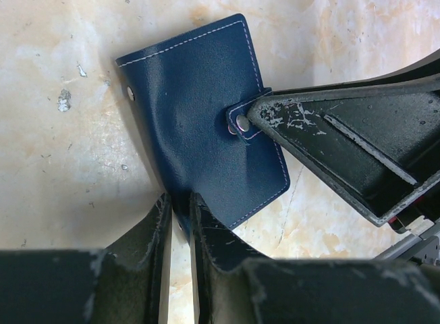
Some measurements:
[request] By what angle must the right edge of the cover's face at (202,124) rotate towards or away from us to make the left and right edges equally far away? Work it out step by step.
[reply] Normal (right, down, forward): (0.57, 0.13, -0.81)
Result: turn it towards us by 31°
